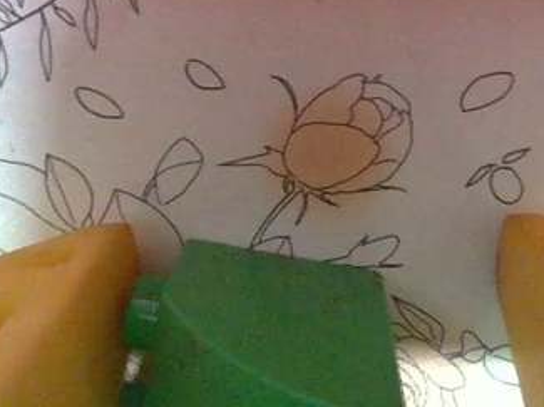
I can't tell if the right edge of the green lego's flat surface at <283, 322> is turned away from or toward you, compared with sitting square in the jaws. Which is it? away from me
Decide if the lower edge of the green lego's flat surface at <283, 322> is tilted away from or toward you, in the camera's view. toward me
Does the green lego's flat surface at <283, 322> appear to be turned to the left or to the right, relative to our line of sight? to the right
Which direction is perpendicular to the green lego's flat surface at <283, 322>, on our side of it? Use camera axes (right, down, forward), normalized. x=0.13, y=-0.92, z=-0.37
